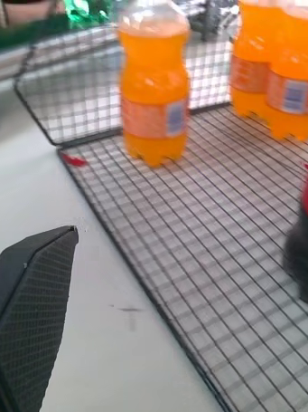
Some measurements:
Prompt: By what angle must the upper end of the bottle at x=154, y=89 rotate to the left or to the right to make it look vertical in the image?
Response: 0 degrees

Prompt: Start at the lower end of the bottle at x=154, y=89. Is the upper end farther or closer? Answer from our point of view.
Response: closer

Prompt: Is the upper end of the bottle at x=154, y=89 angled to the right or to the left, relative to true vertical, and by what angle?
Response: 0 degrees

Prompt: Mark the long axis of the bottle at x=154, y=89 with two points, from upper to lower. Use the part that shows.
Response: x=154, y=0 and x=155, y=167

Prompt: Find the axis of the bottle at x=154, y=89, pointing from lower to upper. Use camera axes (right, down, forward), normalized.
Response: (-0.01, -0.82, -0.58)

